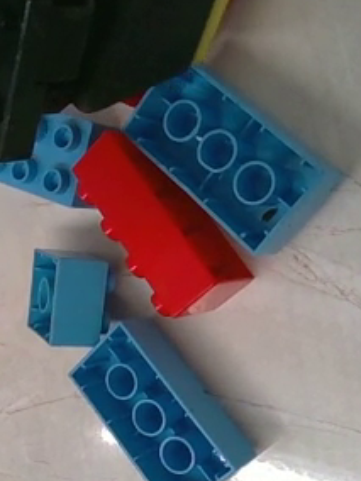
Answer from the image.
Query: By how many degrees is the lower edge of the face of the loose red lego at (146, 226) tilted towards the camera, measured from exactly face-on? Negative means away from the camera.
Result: 2
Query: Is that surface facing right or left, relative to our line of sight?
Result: Left.
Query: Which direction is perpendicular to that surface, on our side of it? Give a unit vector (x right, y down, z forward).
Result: [-0.44, -0.01, -0.90]
